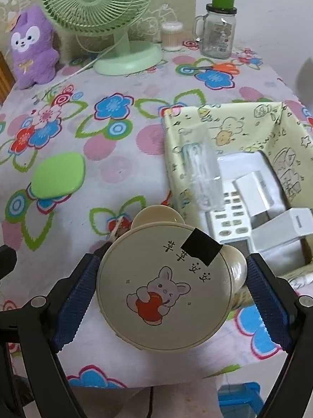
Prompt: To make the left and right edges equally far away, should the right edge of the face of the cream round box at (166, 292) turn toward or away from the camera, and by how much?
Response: turn it away from the camera by 3 degrees

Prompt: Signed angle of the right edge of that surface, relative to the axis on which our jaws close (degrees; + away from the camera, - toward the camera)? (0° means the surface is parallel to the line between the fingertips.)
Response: -1

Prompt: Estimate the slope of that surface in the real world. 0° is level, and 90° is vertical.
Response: 16 degrees

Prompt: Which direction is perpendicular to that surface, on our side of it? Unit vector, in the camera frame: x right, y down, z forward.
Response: x=-0.09, y=-0.15, z=-0.98

